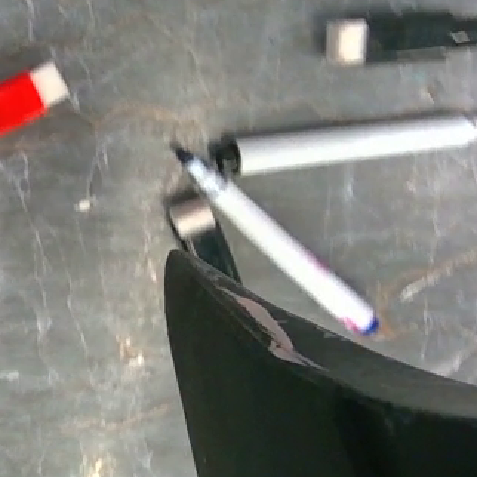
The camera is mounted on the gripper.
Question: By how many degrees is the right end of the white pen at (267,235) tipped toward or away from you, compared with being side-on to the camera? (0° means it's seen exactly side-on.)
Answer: 30° away

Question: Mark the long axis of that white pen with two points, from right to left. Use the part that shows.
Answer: (372,332) and (174,149)

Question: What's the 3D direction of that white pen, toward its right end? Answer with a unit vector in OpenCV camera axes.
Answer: (0.64, 0.62, 0.46)

